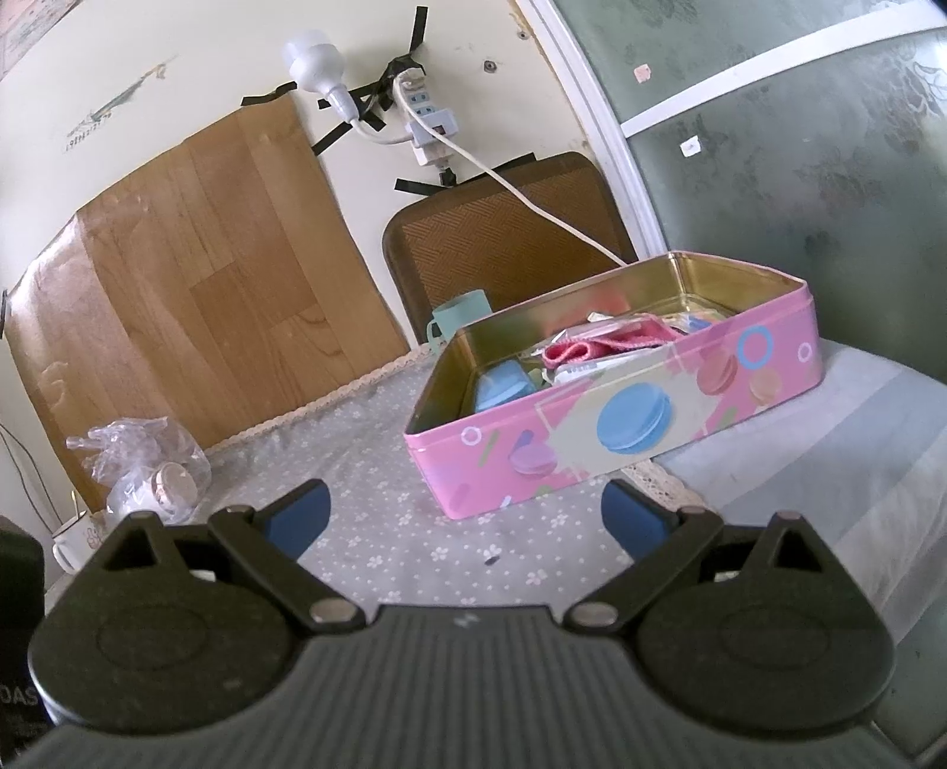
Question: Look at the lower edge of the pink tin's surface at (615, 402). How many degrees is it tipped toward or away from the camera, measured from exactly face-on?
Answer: 23 deg away.

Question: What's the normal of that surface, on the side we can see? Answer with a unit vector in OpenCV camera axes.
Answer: [-0.08, 0.35, -0.93]

